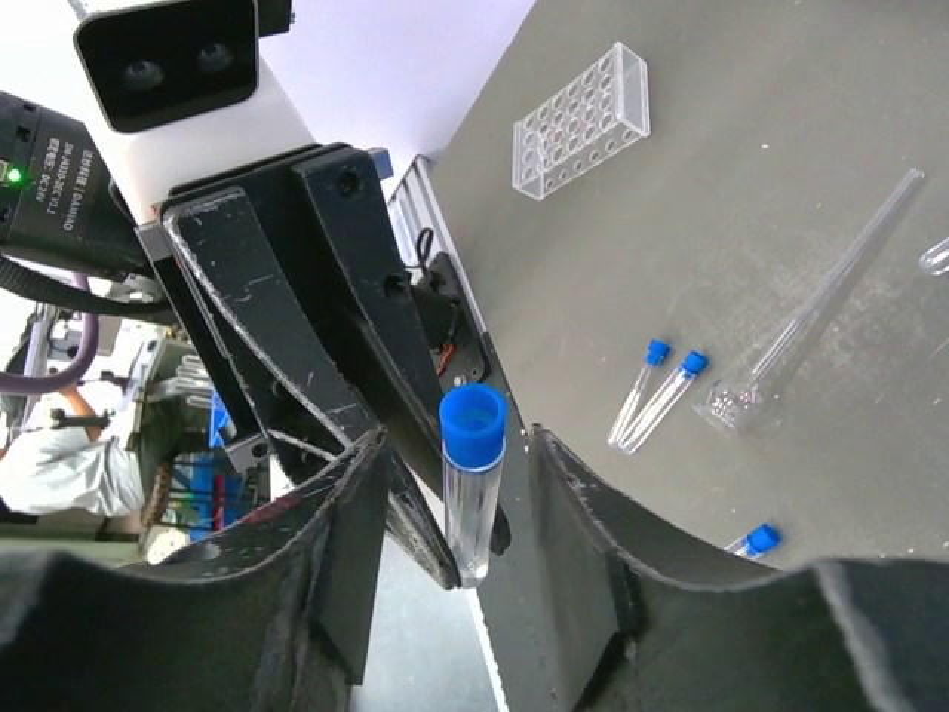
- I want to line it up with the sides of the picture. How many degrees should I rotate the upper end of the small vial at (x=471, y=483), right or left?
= turn it left by 1 degree
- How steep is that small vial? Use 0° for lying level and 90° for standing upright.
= 34 degrees
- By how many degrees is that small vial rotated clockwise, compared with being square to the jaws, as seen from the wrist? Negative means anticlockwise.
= 0
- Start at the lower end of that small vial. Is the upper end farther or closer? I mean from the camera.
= closer
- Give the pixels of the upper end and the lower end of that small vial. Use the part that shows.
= (x=473, y=384) and (x=468, y=588)
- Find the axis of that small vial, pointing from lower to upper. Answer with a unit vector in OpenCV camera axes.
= x=0.02, y=-0.67, z=-0.75
